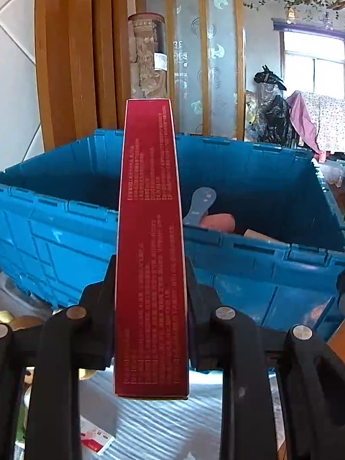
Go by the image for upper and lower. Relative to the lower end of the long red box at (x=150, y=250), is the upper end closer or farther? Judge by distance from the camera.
Farther

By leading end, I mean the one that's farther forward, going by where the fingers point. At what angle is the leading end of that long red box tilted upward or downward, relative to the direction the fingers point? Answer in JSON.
{"direction": "up", "degrees": 44}

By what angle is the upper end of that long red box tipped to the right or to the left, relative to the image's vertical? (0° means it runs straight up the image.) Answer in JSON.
{"direction": "none", "degrees": 0}

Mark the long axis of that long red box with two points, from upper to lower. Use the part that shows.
(x=149, y=99) and (x=149, y=399)

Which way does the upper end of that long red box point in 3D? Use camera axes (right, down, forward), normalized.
x=-0.04, y=-0.92, z=0.39

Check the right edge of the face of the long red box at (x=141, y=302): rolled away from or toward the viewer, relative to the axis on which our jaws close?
Toward

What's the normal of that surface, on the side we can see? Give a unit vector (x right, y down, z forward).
x=-0.05, y=-0.40, z=-0.92

